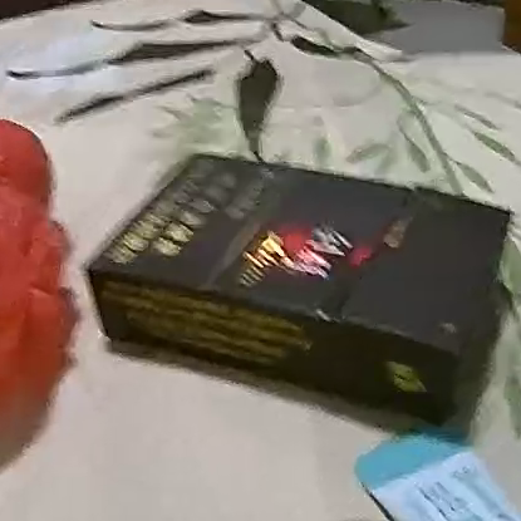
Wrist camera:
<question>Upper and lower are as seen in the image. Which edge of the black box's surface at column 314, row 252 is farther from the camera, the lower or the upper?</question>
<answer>the upper edge</answer>
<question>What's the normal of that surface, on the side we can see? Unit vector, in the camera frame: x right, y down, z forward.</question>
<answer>x=-0.09, y=-0.80, z=-0.60</answer>
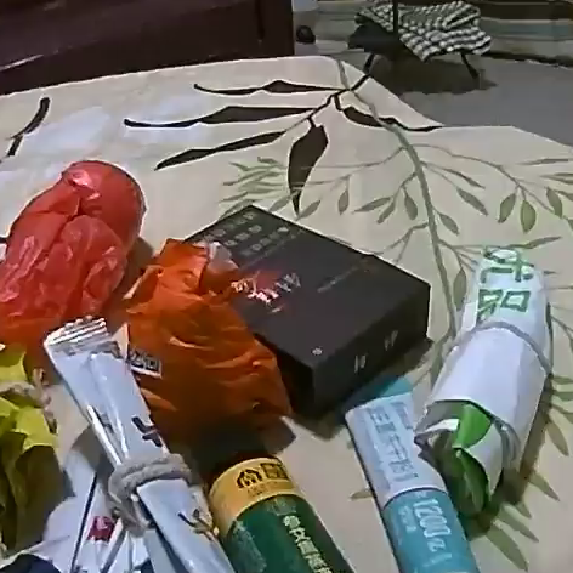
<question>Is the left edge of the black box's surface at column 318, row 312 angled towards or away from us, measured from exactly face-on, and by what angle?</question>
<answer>7° away from us</answer>
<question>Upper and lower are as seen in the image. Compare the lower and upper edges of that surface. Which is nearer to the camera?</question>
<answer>the lower edge</answer>
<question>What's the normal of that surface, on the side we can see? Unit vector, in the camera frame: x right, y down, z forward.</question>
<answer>x=-0.10, y=-0.82, z=-0.57</answer>
